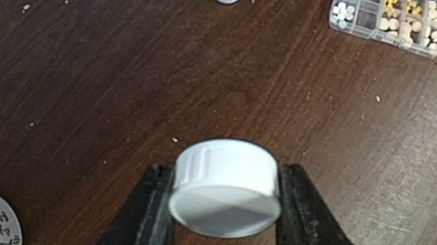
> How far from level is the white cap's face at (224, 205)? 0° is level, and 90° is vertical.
55°
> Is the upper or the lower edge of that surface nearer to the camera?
upper
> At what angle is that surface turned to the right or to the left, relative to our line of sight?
left by 7°
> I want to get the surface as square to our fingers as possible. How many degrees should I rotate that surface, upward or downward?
turn it up by 1°
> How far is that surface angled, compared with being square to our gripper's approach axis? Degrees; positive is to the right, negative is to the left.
-4
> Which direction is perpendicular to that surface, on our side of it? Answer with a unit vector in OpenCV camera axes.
[-0.08, 0.71, -0.70]
